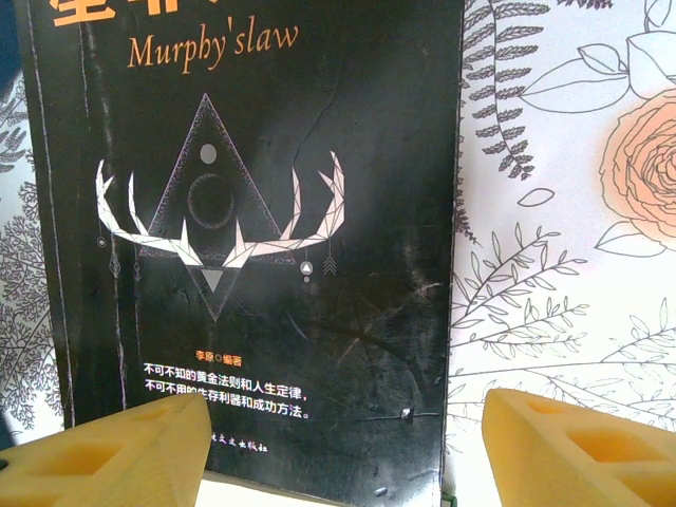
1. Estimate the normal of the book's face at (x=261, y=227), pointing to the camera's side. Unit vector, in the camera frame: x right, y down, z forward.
[-0.29, 0.14, -0.94]
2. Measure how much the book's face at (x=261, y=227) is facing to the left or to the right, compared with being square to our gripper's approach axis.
Left by 18 degrees
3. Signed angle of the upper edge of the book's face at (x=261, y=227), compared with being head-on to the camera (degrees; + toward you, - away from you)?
6
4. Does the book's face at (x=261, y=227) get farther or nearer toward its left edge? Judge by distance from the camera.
Farther
